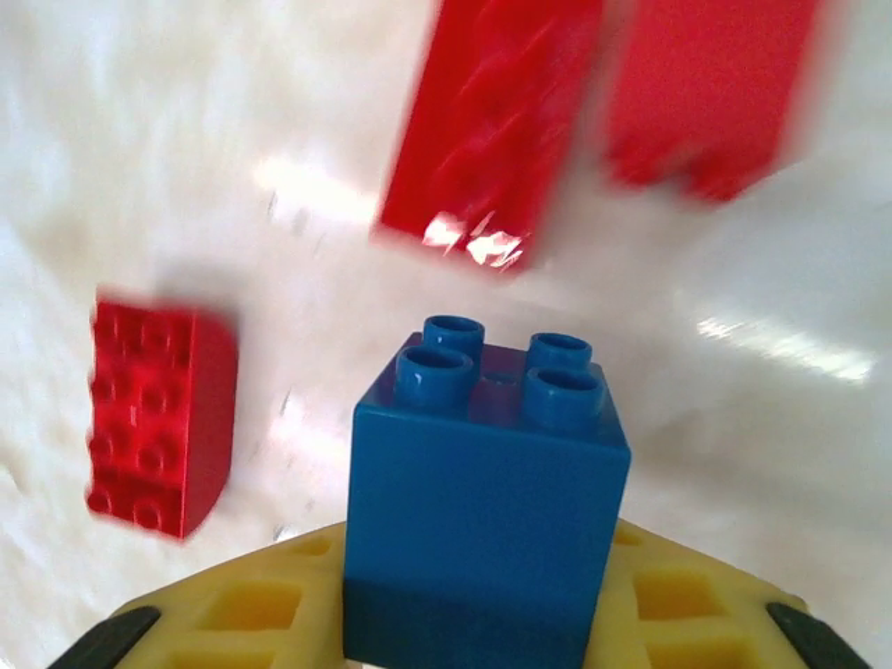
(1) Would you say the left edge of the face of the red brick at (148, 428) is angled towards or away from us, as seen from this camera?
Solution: away from us
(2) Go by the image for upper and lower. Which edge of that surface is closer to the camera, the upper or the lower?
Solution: the upper edge
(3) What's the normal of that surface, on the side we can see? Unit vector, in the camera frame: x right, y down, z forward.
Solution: x=-0.18, y=0.13, z=-0.98
